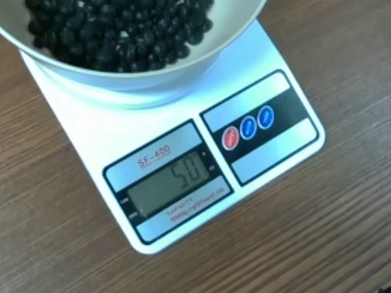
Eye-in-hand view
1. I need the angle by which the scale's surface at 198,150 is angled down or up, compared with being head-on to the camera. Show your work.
Normal (right, down, forward): x=0.22, y=-0.12, z=-0.97
Result: 7° up
